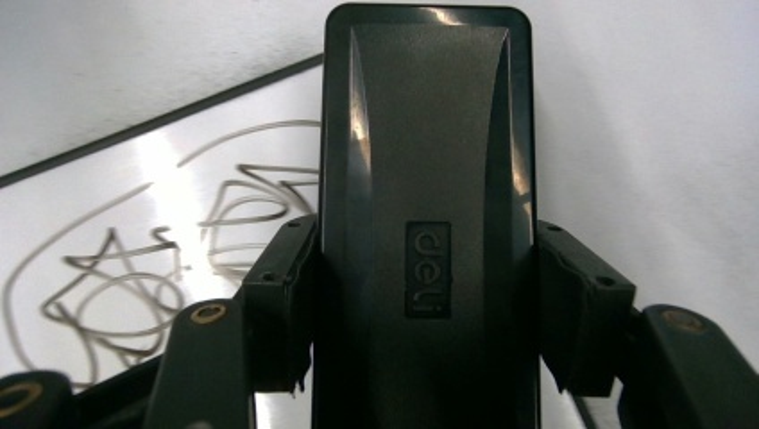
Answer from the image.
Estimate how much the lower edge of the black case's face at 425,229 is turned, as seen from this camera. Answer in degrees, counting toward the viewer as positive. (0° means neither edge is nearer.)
0
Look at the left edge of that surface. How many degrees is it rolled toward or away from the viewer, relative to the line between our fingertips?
0 deg
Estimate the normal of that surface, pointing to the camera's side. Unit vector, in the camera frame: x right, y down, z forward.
x=0.00, y=-0.04, z=-1.00
